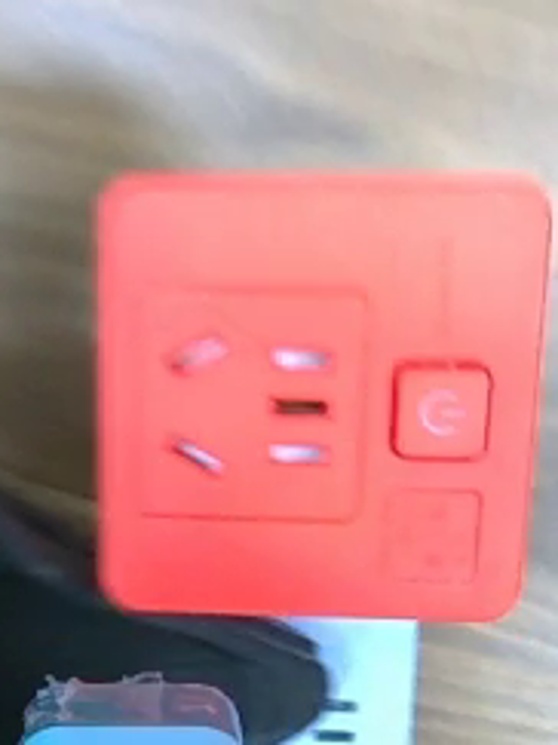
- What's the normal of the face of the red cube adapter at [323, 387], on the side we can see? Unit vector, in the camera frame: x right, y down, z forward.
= x=-0.02, y=0.13, z=-0.99
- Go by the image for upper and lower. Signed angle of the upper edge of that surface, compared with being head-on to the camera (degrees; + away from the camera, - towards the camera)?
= -8
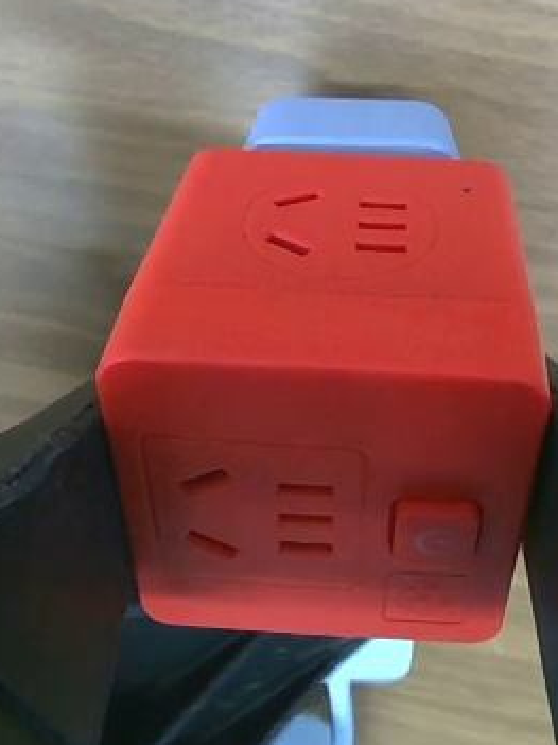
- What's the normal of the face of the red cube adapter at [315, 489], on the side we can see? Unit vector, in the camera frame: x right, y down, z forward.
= x=-0.17, y=0.59, z=-0.79
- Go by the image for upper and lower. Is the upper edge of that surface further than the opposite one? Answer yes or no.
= No
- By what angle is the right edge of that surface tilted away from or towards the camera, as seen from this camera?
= Towards the camera by 11°
